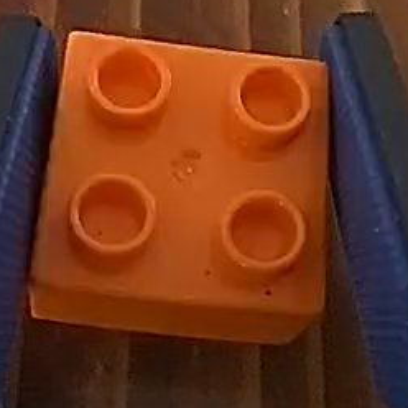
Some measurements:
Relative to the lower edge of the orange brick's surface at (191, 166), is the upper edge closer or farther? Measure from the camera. Farther
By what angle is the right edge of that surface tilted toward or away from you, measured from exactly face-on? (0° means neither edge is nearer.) 6 deg away from me
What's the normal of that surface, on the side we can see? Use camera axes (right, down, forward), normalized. x=0.11, y=-0.21, z=-0.97
